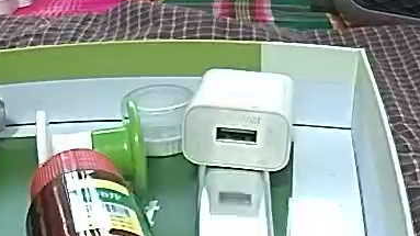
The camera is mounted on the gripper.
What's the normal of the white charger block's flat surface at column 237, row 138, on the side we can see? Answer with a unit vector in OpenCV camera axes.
[-0.14, 0.25, -0.96]
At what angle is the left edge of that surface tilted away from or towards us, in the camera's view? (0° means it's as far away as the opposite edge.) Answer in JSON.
{"direction": "away", "degrees": 7}
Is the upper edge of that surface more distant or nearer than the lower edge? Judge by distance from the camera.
nearer
